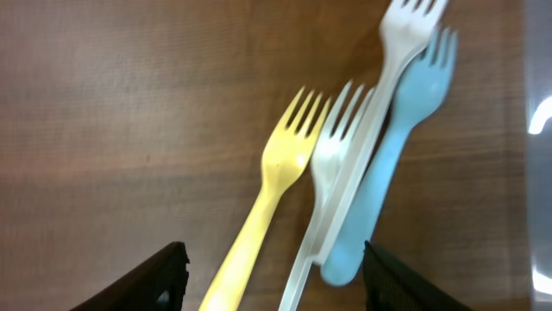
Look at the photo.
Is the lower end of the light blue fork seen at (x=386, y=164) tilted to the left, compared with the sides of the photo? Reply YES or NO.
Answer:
YES
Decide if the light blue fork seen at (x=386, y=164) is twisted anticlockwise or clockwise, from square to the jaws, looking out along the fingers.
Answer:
Clockwise.
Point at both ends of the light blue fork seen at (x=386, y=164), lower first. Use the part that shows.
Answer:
(x=329, y=284) and (x=448, y=29)
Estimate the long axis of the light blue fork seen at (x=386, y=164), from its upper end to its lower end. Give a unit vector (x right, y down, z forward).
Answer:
x=-0.36, y=0.92, z=0.18
